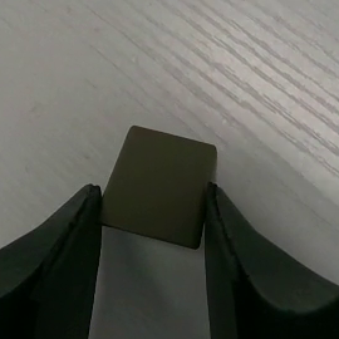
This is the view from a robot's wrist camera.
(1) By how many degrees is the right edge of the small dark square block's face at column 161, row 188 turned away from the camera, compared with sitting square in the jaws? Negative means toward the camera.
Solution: 4
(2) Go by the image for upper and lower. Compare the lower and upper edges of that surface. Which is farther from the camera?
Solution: the upper edge
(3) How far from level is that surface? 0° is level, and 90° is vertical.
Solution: 36 degrees
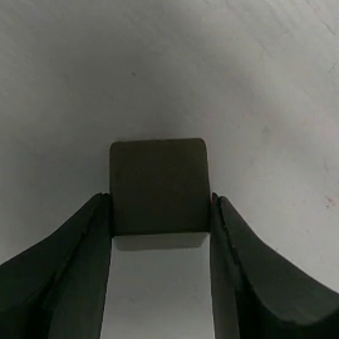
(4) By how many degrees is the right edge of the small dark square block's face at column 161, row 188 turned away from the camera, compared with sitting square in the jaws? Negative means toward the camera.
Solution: 2
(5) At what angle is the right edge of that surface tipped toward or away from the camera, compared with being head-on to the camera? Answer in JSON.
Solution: {"direction": "toward", "degrees": 1}
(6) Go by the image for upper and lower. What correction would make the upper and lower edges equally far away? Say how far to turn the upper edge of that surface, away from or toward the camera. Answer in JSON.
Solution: {"turn": "toward", "degrees": 1}
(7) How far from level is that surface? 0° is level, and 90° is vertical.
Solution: 30 degrees
